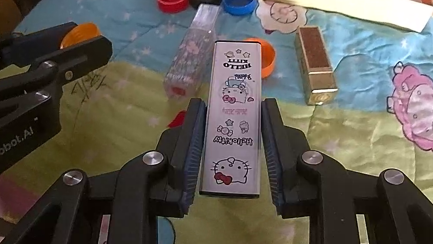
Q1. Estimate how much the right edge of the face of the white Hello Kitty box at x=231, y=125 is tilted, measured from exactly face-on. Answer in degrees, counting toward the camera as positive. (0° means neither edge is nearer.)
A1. 2

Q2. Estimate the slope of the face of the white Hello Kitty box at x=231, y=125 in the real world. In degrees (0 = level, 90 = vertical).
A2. 6°

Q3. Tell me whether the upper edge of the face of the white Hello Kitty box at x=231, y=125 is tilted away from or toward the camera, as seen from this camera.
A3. away

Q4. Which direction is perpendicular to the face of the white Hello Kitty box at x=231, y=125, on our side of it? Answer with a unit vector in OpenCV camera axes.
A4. x=-0.09, y=-0.34, z=-0.94

